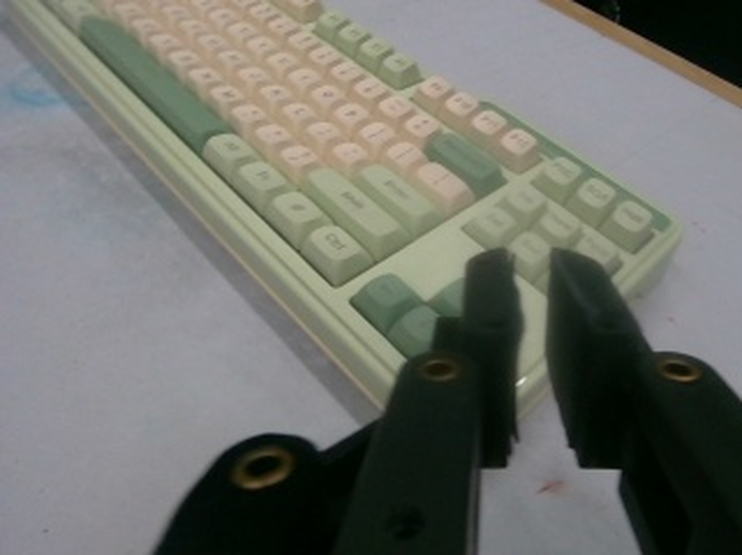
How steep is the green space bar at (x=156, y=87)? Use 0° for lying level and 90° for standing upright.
0°
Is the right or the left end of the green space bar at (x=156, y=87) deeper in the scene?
left
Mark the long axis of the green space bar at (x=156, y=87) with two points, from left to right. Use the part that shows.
(x=85, y=20) and (x=216, y=142)
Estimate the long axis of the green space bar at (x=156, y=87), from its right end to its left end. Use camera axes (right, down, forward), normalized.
[-0.63, -0.59, 0.50]
